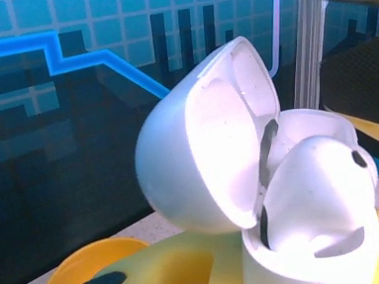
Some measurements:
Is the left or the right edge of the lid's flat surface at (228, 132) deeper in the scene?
right
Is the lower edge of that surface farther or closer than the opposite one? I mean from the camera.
closer
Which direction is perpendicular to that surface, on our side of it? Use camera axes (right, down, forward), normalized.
[0.82, -0.37, -0.44]
